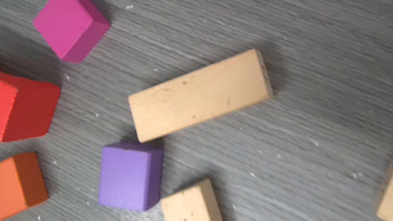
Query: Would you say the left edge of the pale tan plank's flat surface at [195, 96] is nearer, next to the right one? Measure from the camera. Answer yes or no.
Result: No
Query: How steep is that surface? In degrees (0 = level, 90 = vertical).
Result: 1 deg
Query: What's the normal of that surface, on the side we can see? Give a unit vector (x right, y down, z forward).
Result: x=-0.41, y=0.08, z=-0.91
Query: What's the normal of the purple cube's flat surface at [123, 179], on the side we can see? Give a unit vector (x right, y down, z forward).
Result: x=-0.36, y=0.07, z=-0.93
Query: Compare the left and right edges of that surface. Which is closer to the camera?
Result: Right
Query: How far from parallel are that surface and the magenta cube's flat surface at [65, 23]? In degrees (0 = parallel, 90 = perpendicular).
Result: 3 deg
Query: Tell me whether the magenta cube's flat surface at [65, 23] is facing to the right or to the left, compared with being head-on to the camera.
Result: Left
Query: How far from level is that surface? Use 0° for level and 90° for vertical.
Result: 0 deg
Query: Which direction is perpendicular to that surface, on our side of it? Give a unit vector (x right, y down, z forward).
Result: x=-0.41, y=0.06, z=-0.91
